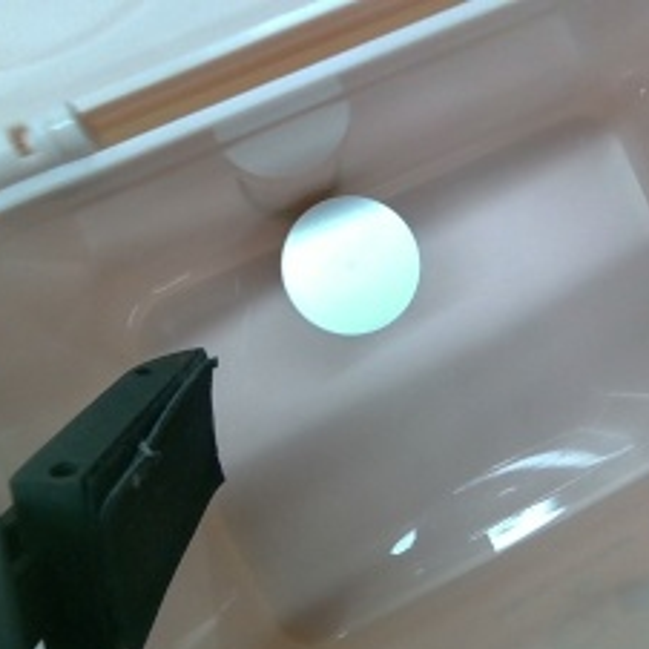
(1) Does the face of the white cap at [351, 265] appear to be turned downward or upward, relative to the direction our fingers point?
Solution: upward
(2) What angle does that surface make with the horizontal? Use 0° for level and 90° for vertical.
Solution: 3 degrees
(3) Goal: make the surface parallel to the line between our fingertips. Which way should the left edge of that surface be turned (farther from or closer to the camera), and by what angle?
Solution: turn it 6 degrees farther from the camera
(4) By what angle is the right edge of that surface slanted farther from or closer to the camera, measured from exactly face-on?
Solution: 3 degrees farther from the camera
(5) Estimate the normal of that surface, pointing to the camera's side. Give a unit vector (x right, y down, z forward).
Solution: (0.01, -0.04, -1.00)
